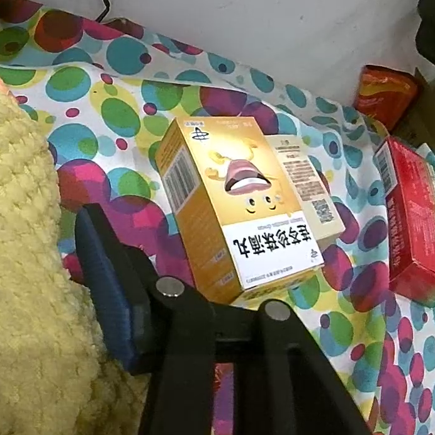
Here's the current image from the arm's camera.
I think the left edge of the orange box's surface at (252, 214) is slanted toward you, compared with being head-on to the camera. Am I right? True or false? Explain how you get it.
Normal (right, down, forward): x=0.47, y=-0.52, z=-0.71
Result: True.
